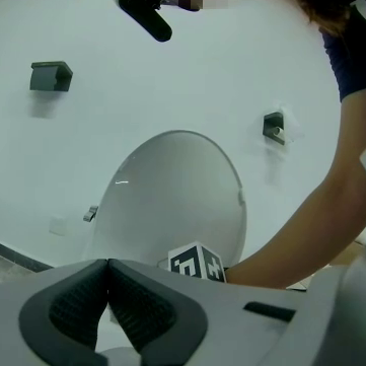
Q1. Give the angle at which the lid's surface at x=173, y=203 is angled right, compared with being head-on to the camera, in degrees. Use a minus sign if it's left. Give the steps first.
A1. Normal (right, down, forward): (0.39, -0.08, -0.92)
Result: 20

